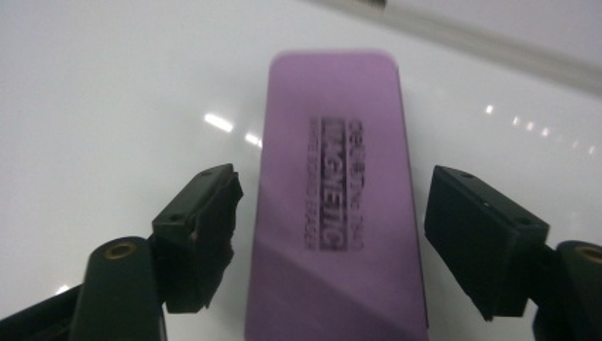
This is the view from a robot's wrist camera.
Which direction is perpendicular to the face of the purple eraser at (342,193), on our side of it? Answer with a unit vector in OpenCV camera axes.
x=-0.09, y=-0.39, z=-0.91

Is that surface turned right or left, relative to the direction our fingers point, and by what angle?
left by 7 degrees

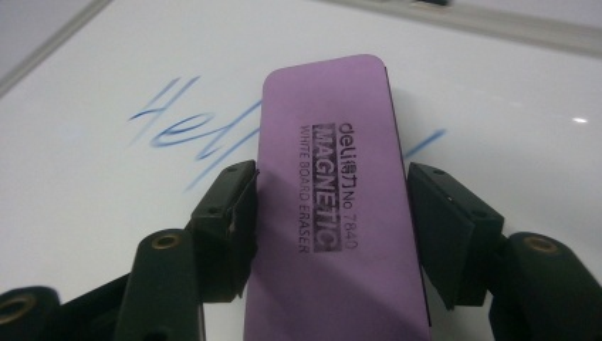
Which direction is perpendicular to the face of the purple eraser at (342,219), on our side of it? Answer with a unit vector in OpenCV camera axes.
x=-0.20, y=-0.41, z=-0.89

